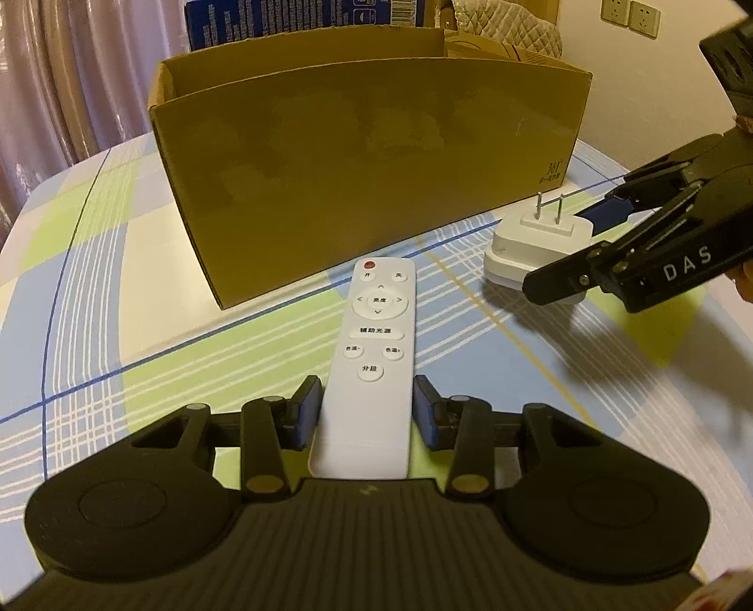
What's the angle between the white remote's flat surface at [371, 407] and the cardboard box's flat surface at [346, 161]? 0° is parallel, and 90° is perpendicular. 80 degrees
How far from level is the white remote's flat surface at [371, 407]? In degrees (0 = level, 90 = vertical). 9 degrees
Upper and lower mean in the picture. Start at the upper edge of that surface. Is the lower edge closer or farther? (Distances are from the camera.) closer
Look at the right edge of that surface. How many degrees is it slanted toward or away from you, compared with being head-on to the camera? 2 degrees toward me
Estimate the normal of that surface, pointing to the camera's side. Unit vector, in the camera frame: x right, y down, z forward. x=-0.02, y=-0.74, z=-0.67
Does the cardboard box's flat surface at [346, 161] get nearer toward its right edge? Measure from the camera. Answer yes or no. no
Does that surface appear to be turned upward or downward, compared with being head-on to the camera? downward
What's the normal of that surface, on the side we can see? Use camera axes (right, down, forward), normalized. x=0.50, y=0.69, z=-0.52
